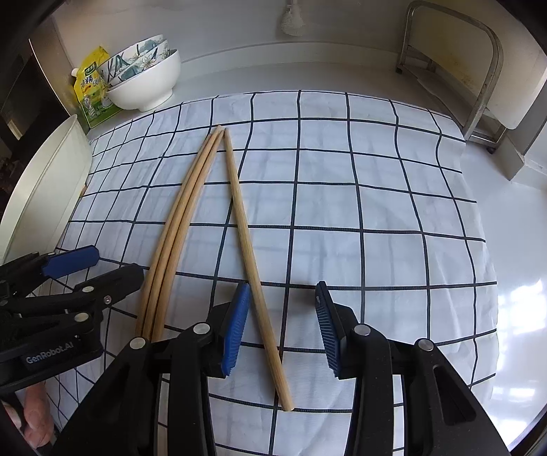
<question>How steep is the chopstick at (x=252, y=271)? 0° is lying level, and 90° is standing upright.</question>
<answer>0°</answer>
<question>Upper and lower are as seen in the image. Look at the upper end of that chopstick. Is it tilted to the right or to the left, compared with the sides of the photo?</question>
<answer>left</answer>
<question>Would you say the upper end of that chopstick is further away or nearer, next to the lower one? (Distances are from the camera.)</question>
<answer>further away</answer>
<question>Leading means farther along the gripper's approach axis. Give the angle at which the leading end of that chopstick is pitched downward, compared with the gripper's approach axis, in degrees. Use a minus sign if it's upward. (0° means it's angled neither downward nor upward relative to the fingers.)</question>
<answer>-50</answer>
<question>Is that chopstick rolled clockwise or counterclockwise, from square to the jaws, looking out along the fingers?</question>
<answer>CCW</answer>
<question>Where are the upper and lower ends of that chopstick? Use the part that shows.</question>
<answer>(x=226, y=128) and (x=289, y=410)</answer>
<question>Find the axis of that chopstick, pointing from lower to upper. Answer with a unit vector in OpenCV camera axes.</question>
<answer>x=-0.24, y=-0.85, z=0.46</answer>
